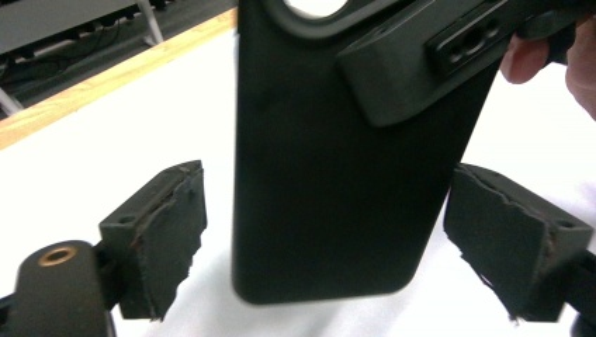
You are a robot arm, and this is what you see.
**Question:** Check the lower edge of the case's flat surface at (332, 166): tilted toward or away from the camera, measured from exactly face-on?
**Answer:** away

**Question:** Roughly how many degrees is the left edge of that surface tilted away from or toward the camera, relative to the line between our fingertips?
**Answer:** toward by 8 deg

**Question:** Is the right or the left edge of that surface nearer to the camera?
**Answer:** left

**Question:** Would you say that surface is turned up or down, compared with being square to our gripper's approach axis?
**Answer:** down

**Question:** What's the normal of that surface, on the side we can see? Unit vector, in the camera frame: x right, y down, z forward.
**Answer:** x=0.13, y=0.51, z=-0.85

